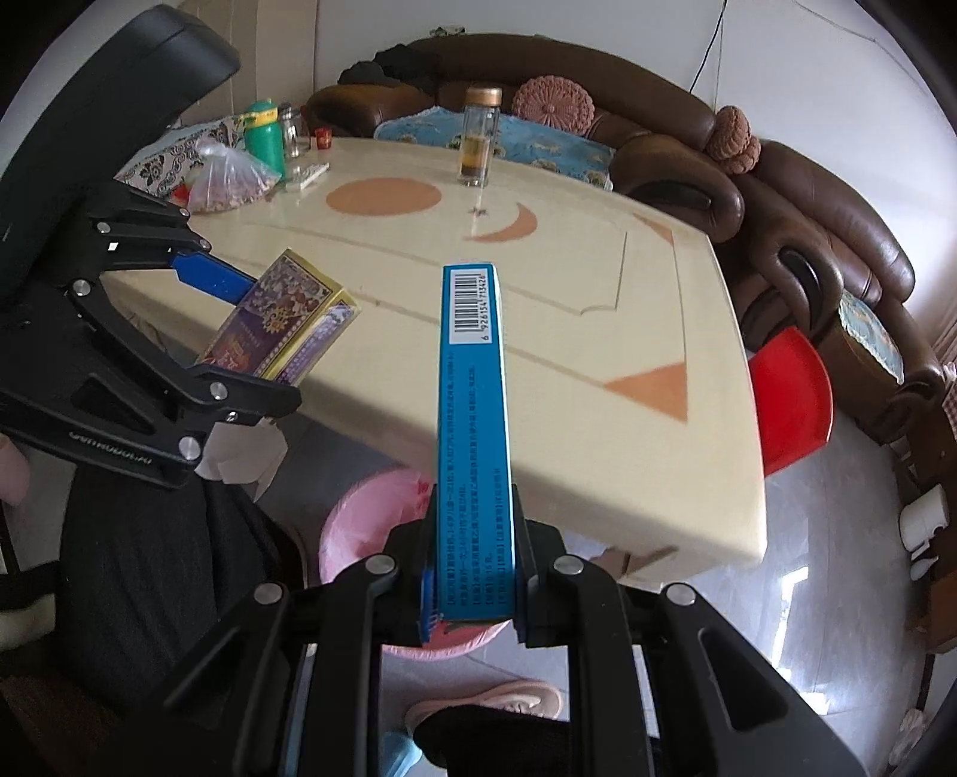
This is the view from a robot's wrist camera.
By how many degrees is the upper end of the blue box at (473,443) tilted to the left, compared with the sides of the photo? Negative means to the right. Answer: 2
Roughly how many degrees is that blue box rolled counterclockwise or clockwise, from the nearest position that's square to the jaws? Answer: 2° CCW
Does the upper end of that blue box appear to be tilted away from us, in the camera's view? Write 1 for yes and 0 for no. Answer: 1
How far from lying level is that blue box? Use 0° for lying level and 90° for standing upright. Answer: 10°
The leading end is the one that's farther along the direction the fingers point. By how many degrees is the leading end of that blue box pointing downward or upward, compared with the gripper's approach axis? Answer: 49° up
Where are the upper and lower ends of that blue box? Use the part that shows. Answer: (468,264) and (478,621)
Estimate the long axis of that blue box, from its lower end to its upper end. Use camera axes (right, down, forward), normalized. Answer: [-0.03, -0.88, 0.48]
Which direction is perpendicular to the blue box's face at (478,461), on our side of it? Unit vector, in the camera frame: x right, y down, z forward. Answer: [-0.04, -0.47, -0.88]
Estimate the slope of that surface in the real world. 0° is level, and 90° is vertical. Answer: 14°
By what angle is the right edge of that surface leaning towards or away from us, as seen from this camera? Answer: 2° towards
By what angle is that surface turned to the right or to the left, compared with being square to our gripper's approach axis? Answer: 4° left
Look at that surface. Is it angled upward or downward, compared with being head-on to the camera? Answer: up
